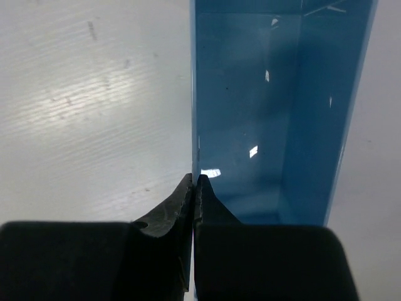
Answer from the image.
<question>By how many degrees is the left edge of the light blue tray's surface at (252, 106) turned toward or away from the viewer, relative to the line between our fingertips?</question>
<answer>4° toward the viewer</answer>
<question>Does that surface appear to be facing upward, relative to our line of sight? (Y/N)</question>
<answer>N</answer>
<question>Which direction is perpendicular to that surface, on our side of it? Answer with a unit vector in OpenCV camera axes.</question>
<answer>[0.05, 0.35, -0.93]</answer>
